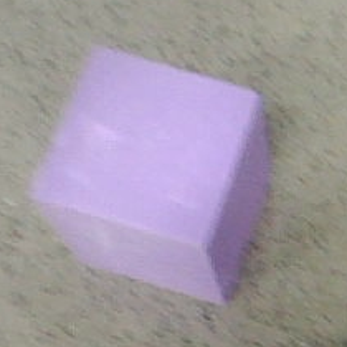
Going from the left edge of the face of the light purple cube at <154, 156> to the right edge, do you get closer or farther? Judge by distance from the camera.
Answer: closer
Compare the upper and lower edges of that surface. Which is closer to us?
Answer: lower
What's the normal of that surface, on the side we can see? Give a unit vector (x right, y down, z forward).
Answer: (-0.14, -0.44, -0.89)
